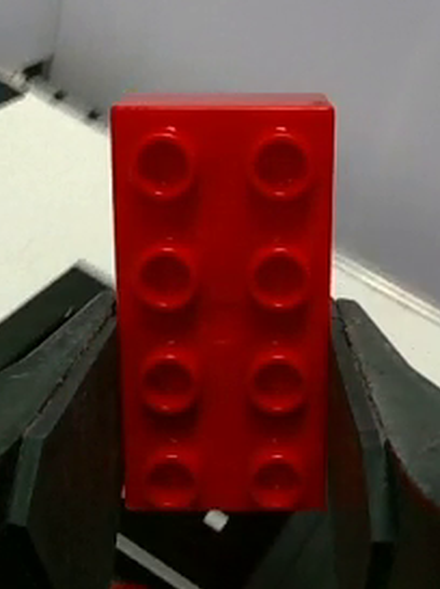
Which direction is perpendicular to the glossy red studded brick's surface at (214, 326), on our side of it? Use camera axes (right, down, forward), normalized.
(-0.02, 0.30, -0.95)
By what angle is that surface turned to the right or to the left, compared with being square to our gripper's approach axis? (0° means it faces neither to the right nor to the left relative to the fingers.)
right by 3°
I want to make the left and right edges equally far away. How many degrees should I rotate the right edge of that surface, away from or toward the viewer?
turn it away from the viewer by 1°
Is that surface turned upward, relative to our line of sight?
no
